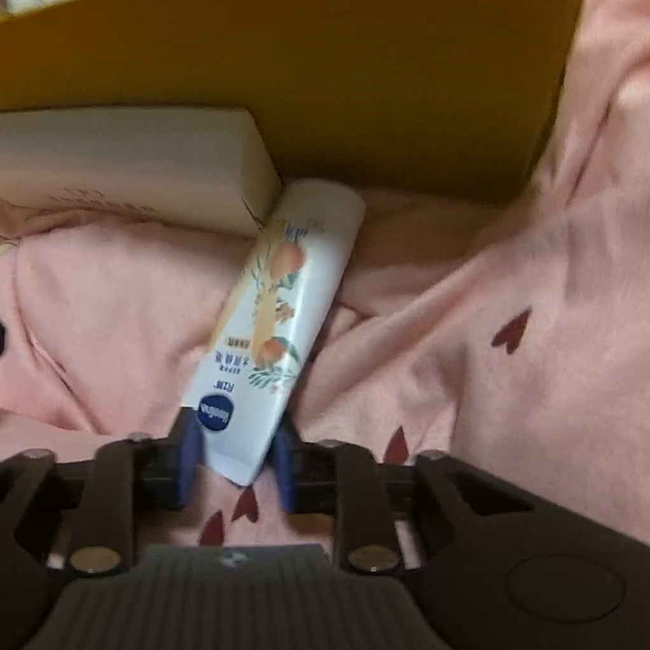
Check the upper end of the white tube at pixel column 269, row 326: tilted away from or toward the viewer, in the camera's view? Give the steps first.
Ends: upper column 327, row 179; lower column 207, row 471
Axis, lower to upper (right, down, forward): (0.34, -0.90, 0.28)
Result: away
